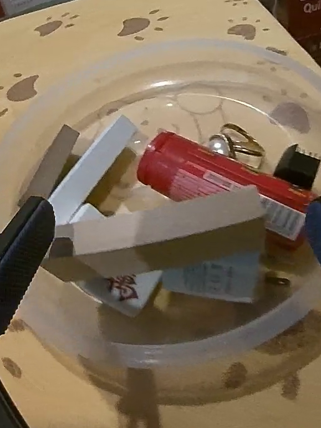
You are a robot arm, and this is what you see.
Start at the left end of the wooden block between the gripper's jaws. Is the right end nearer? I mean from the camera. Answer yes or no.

yes

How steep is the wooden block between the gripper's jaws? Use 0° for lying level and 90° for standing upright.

6°

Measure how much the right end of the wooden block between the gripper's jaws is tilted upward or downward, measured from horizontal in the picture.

11° up

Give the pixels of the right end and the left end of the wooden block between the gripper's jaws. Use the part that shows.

<264, 213> and <41, 258>

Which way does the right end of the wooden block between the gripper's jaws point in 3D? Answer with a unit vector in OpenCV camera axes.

(0.95, -0.22, -0.22)

